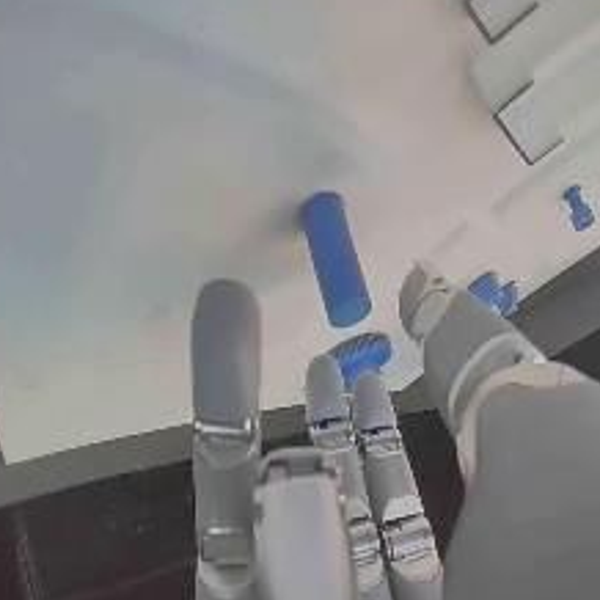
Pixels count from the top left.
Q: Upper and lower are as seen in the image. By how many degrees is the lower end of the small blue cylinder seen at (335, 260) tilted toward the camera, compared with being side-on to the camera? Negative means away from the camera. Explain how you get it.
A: Ends: lower (352, 325); upper (318, 193)
Axis, upper to lower (right, down, forward): (0.24, 0.83, -0.50)
Result: 34
